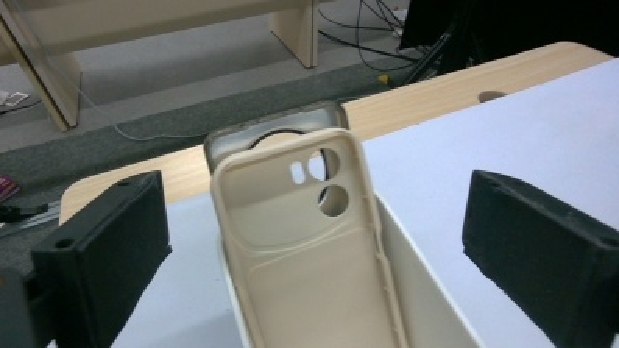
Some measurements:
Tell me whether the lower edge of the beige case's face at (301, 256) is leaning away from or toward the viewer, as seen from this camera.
away
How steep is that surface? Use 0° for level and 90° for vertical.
52 degrees
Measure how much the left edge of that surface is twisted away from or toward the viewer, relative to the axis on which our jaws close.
13 degrees toward
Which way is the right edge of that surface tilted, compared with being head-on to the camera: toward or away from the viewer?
away
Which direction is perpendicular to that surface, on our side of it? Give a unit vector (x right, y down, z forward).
(0.28, 0.11, -0.95)
